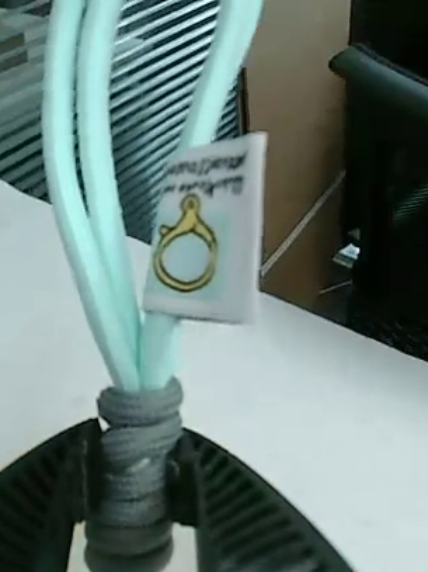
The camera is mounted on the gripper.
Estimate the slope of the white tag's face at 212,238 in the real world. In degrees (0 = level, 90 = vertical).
55 deg

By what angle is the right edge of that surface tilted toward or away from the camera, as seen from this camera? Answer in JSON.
{"direction": "toward", "degrees": 39}

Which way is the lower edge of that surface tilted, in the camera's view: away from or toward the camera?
toward

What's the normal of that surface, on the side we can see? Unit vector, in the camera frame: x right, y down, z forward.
(-0.61, -0.10, -0.78)

